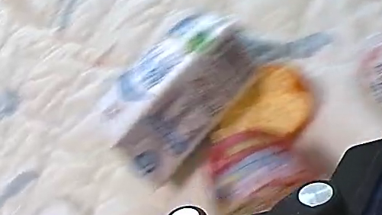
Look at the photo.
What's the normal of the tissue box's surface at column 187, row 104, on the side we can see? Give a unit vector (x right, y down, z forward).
x=0.32, y=0.32, z=-0.89

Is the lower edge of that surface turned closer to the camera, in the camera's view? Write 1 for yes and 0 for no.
0

